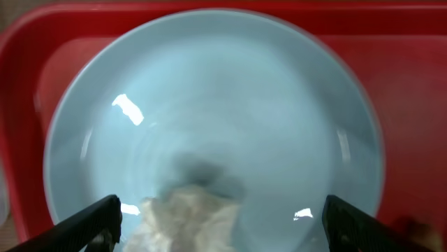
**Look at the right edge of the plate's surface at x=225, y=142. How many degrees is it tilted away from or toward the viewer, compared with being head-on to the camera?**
3 degrees away from the viewer

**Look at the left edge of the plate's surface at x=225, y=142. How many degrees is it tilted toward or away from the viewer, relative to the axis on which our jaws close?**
2 degrees toward the viewer

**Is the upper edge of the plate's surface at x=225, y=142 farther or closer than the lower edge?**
Closer

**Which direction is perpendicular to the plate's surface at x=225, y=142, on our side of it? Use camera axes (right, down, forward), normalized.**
x=0.04, y=0.21, z=-0.98

